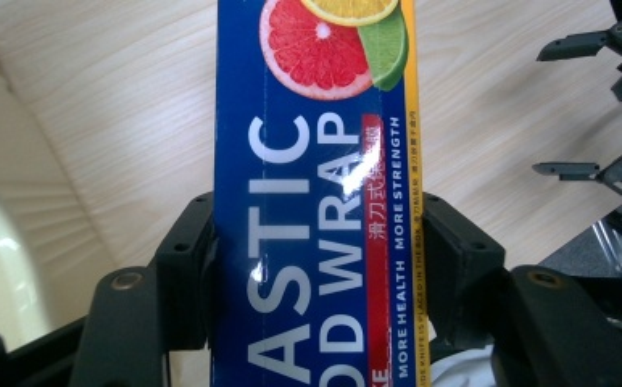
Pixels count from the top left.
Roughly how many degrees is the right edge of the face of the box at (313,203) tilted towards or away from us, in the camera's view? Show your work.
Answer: Normal (right, down, forward): [0.11, -0.12, -0.99]
Result: Away from us by 7°
